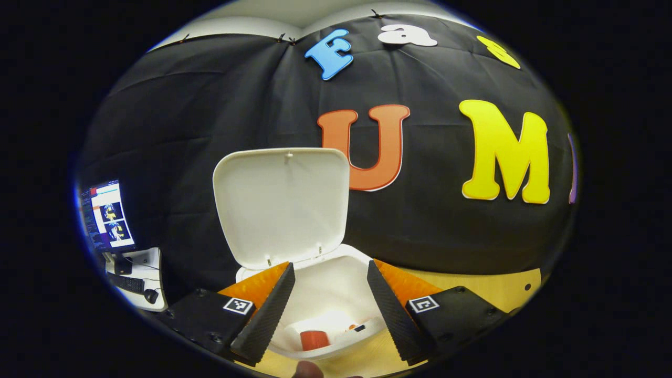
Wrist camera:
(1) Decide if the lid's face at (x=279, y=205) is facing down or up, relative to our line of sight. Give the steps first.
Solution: Normal (right, down, forward): x=0.58, y=0.22, z=-0.78
Result: Down.
